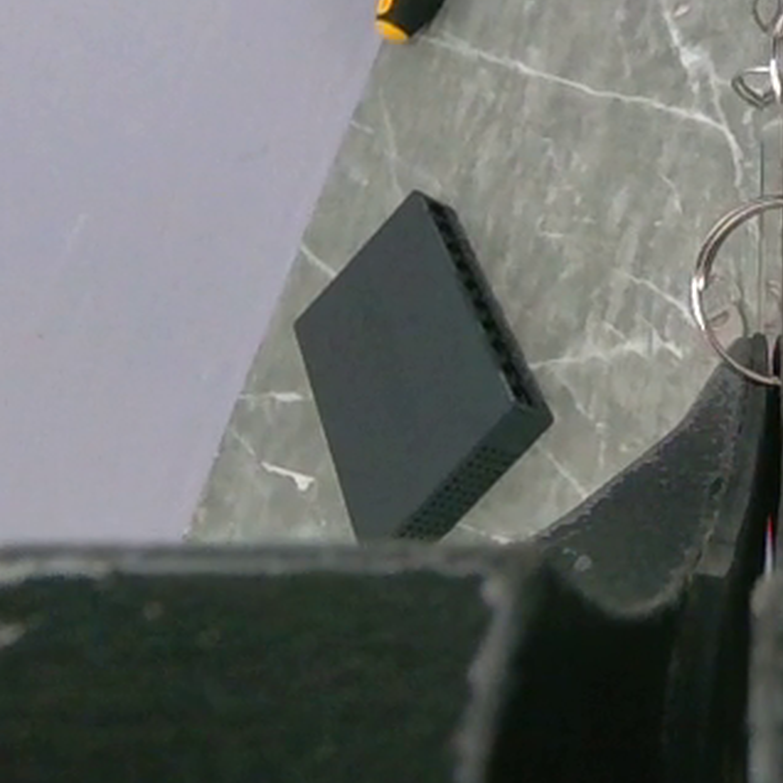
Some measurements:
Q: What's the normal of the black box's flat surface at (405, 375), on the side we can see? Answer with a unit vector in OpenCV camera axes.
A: [-0.77, -0.28, -0.57]
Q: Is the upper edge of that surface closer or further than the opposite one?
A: further
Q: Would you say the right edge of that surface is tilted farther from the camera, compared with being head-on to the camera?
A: no
